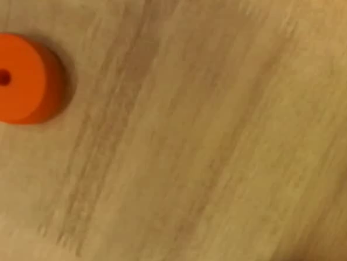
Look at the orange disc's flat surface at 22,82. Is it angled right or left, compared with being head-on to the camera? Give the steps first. Normal (right, down, forward): (-0.46, -0.04, -0.89)
Result: left
